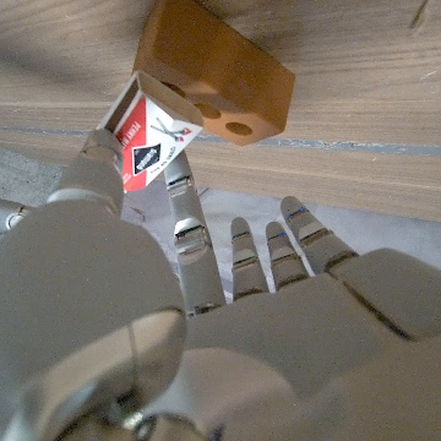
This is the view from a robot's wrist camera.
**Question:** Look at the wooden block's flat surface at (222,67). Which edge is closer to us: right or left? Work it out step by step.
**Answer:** Normal (right, down, forward): (0.51, 0.08, -0.86)
Result: Left

